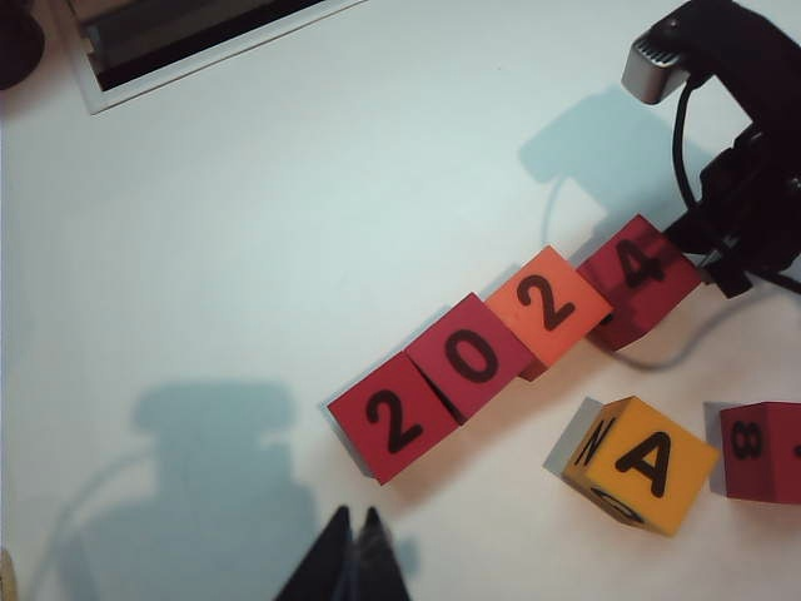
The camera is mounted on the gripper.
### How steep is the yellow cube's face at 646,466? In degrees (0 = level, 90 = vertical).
0°

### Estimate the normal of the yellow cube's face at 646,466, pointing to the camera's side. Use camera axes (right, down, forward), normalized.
x=-0.04, y=-0.27, z=-0.96

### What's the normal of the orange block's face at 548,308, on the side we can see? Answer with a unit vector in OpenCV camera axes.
x=-0.08, y=-0.24, z=-0.97

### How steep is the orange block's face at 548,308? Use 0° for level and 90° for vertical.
2°

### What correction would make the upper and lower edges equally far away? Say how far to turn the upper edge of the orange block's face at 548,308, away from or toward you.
turn it 13° toward me

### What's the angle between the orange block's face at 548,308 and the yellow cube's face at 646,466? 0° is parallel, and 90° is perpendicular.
3°

